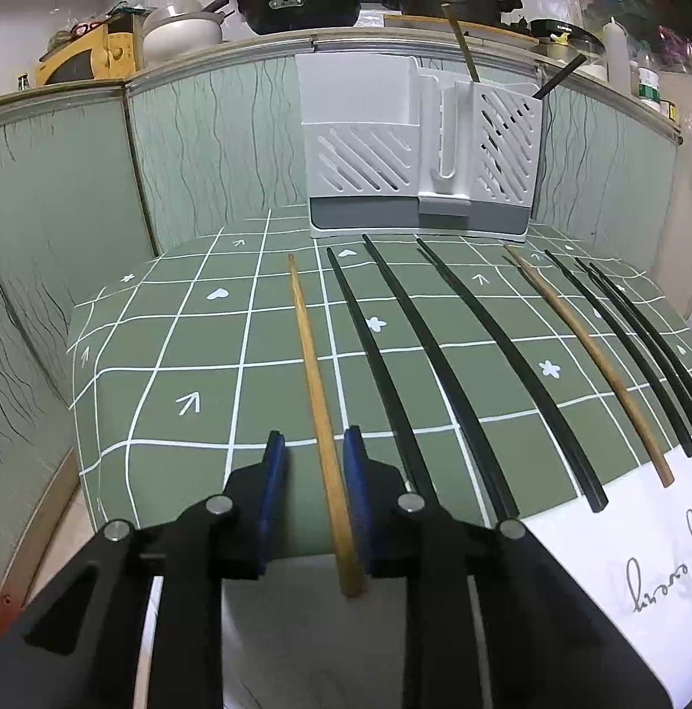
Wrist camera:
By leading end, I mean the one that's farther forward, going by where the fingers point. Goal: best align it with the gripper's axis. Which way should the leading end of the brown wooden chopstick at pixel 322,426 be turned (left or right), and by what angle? Turn it right by 8 degrees.
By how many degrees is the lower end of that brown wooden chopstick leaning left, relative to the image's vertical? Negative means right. -10
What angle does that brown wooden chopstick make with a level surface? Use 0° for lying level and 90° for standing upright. 0 degrees.
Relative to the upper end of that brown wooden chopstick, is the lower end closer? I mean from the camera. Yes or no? Yes.
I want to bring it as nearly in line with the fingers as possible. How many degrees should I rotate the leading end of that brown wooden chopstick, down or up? Turn it down by 27 degrees.
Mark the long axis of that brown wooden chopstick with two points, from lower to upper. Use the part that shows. 354,597 and 290,254
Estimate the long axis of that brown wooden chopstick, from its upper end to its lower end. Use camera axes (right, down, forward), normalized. (0.20, 0.65, -0.73)
